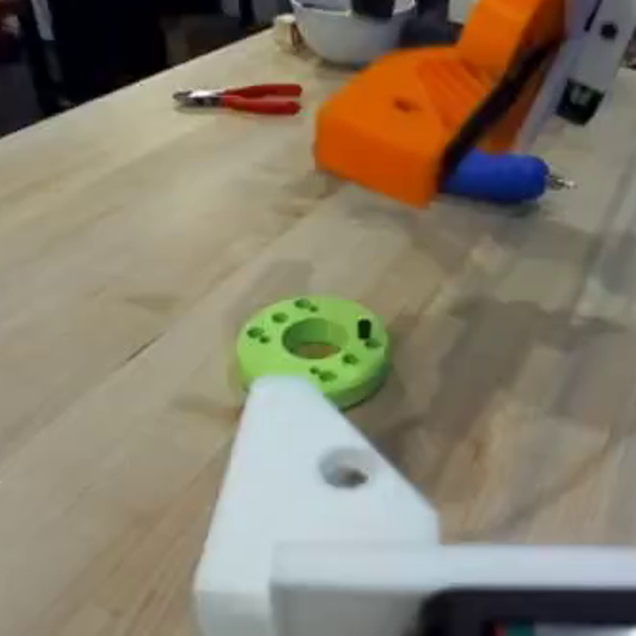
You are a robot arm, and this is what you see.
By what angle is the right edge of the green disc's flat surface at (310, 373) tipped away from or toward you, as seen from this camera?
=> toward by 4°
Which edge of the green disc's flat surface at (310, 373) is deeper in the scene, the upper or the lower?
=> upper
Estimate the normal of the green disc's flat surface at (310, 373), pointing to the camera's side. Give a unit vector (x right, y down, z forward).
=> [-0.03, -0.78, -0.62]
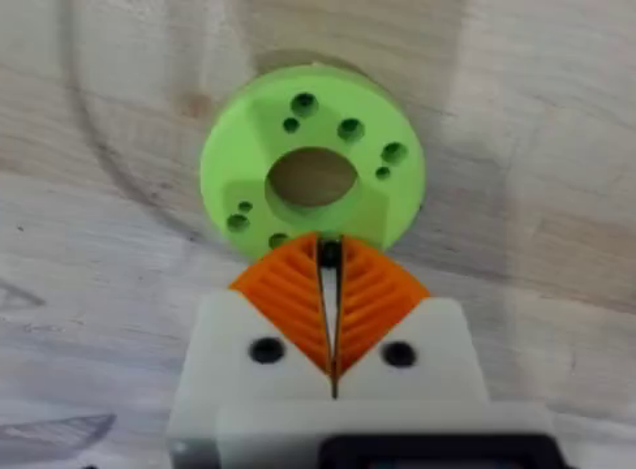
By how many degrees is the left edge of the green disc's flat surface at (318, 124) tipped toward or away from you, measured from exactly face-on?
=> toward by 1°
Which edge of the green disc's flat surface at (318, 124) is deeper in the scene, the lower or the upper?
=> lower
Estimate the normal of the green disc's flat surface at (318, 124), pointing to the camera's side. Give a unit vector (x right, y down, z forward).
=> [0.01, 0.57, -0.82]
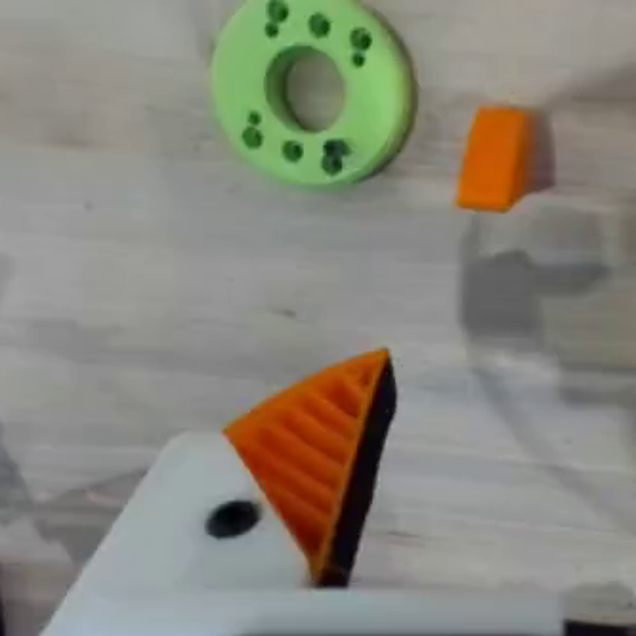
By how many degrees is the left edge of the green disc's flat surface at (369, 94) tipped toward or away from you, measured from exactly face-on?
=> away by 17°
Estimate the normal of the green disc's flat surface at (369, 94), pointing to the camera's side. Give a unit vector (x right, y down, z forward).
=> [-0.36, 0.22, -0.91]
